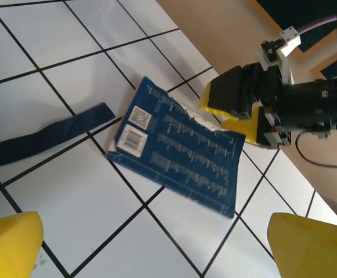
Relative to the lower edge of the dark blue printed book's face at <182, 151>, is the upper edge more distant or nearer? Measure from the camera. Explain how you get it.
Normal (right, down, forward): x=0.50, y=-0.34, z=-0.80
Result: More distant
